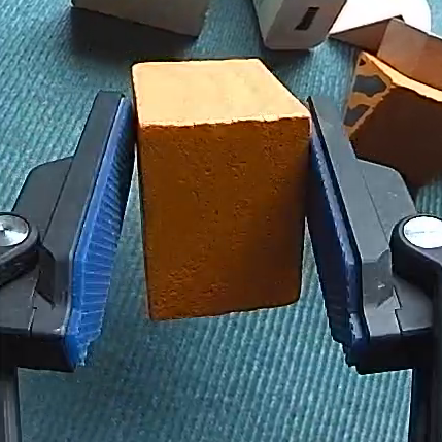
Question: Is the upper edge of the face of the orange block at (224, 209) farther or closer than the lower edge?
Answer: Closer

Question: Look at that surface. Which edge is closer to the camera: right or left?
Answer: Left

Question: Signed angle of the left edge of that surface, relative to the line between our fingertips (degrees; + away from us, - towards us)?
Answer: -6

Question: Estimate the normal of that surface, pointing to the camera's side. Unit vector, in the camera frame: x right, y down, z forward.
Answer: x=0.13, y=0.46, z=-0.88

